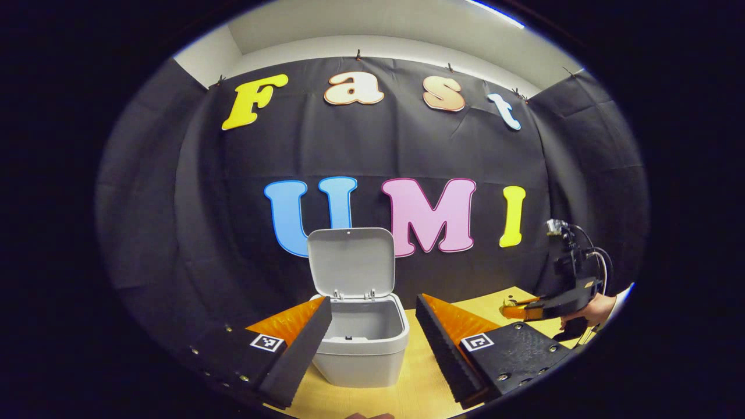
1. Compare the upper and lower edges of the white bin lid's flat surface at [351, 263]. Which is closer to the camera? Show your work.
Normal (right, down, forward): x=0.03, y=0.11, z=-0.99
Result: The upper edge.
